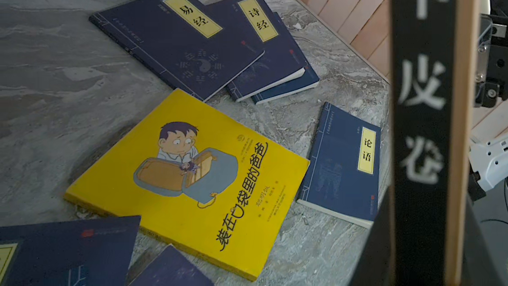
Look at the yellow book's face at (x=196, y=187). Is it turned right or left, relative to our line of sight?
Right
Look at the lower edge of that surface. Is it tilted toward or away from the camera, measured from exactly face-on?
Toward
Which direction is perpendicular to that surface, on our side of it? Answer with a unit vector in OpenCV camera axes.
[0.30, -0.42, -0.86]
